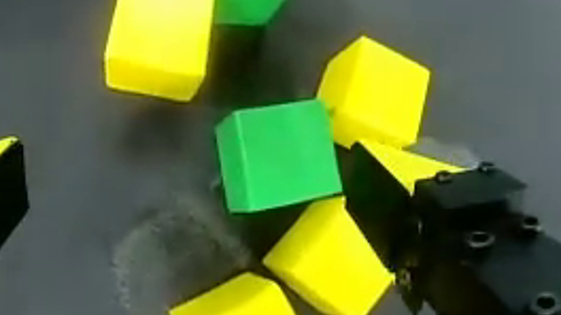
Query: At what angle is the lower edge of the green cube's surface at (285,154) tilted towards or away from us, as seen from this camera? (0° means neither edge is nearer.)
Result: 6° towards
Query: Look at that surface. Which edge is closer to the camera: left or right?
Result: Left
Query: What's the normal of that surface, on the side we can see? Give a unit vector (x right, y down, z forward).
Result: x=0.28, y=-0.09, z=-0.96
